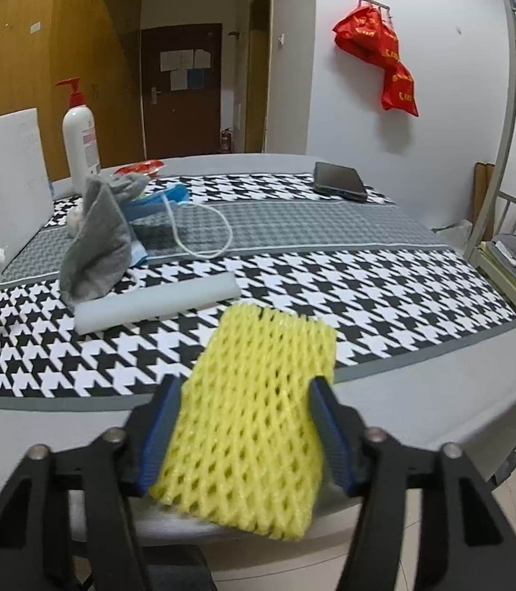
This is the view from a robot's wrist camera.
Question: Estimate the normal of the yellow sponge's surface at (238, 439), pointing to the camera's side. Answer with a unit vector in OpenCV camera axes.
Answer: (0.05, -0.79, -0.61)

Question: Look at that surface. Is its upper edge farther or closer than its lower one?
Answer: farther

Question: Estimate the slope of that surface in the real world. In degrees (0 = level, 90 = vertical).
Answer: 3°

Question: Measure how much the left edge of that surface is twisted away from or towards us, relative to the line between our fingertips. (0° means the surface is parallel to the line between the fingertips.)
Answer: 1° towards us

